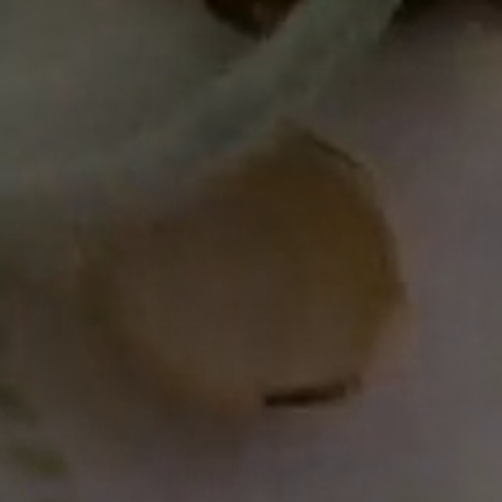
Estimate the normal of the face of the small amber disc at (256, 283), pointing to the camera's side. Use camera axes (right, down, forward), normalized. [0.16, -0.09, -0.98]
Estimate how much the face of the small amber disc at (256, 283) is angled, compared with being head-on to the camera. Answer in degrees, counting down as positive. -4
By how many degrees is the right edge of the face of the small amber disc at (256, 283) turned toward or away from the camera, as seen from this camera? 10° away.
